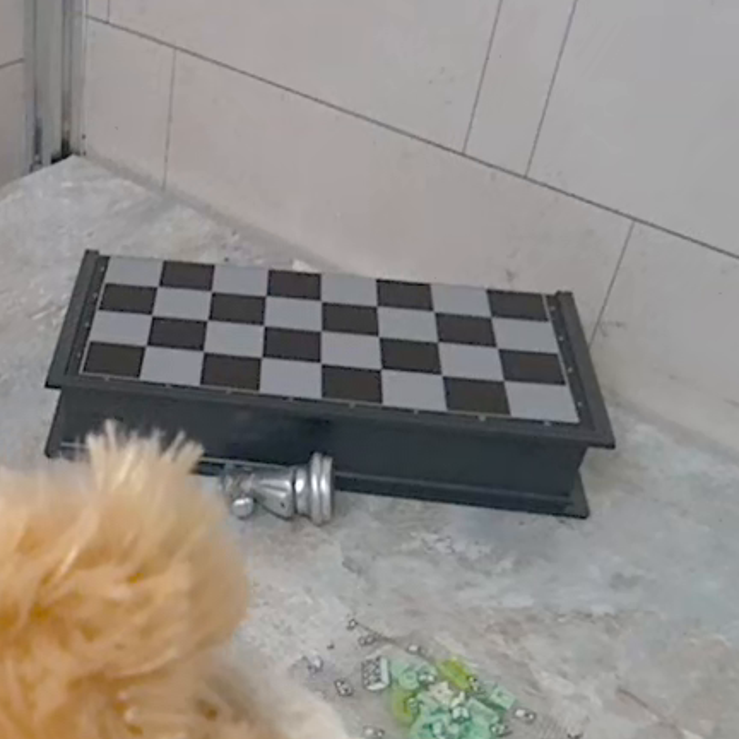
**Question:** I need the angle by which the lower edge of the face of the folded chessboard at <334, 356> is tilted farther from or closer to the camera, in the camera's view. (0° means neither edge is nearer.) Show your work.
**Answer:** Normal (right, down, forward): [0.16, -0.84, -0.53]
Result: 58° closer to the camera

